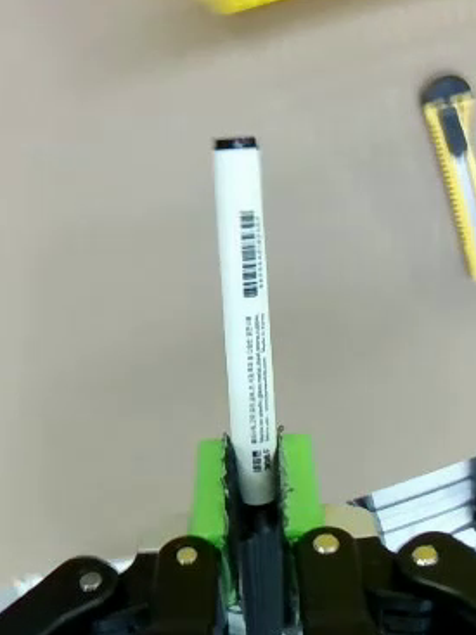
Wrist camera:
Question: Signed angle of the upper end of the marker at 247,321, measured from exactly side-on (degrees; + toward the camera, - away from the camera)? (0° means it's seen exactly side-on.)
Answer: 15

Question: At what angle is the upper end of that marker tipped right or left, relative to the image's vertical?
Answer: 5° left

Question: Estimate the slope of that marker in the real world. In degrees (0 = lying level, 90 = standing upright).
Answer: 2°

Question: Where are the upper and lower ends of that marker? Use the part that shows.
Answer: 231,138 and 261,504

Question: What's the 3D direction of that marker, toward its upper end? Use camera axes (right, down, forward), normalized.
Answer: (-0.08, -0.97, -0.23)

